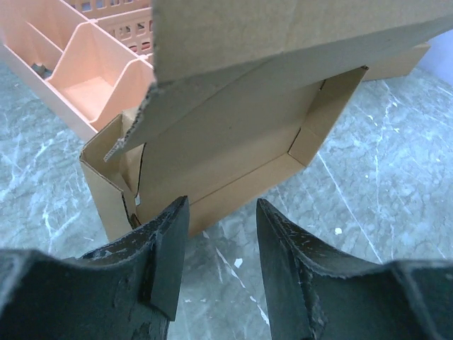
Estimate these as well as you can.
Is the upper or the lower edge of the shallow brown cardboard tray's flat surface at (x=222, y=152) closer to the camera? The upper edge
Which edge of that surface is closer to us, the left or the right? The left edge
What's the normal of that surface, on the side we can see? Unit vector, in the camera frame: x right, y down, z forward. x=0.62, y=0.70, z=-0.34
